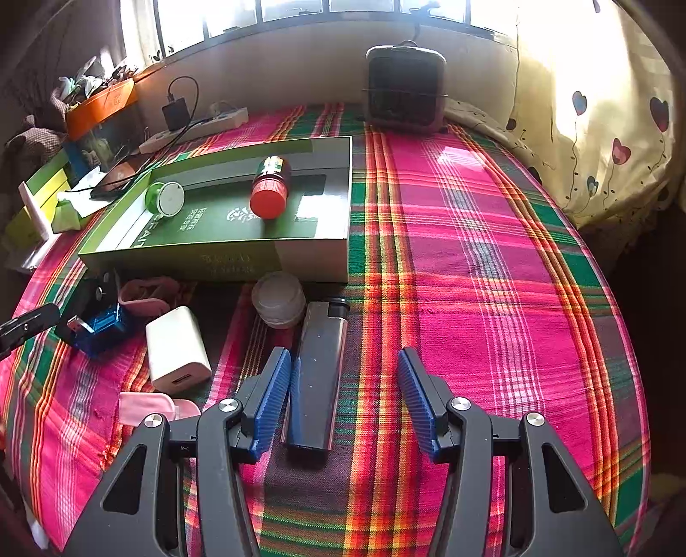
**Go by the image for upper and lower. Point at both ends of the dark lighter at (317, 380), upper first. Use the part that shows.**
(330, 297) and (305, 463)

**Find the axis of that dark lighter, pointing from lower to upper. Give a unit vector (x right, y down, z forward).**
(0.10, -0.79, 0.61)

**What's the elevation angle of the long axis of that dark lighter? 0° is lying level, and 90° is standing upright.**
2°

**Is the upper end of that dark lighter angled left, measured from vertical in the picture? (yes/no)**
No

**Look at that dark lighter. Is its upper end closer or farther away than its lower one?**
Farther away

